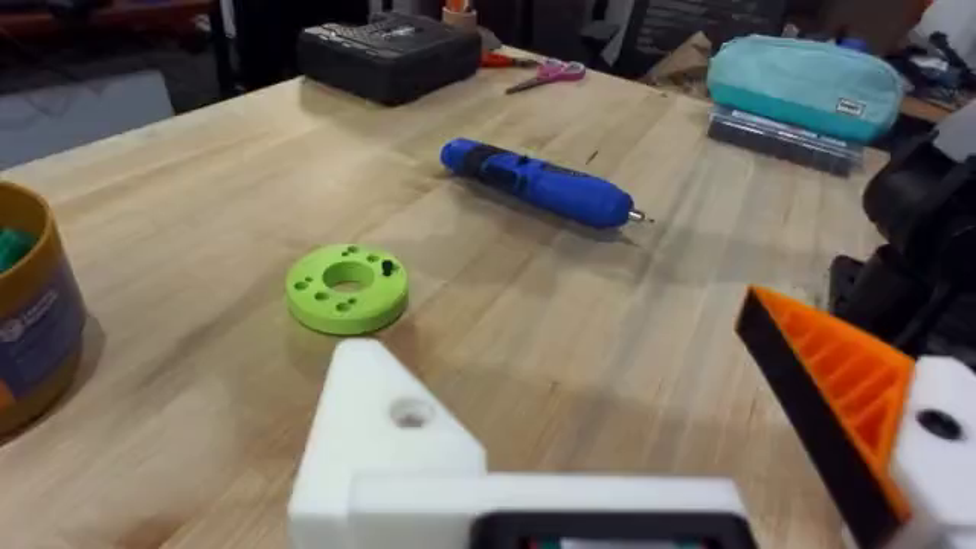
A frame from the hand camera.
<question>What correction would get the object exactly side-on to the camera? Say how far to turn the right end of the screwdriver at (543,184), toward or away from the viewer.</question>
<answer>turn it 20 degrees away from the viewer</answer>
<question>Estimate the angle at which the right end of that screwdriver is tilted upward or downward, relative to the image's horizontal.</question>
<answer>20 degrees down</answer>
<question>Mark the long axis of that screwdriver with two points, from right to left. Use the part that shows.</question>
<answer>(646,220) and (443,148)</answer>
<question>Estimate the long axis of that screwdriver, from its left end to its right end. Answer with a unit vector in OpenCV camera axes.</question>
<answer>x=0.85, y=0.38, z=-0.36</answer>
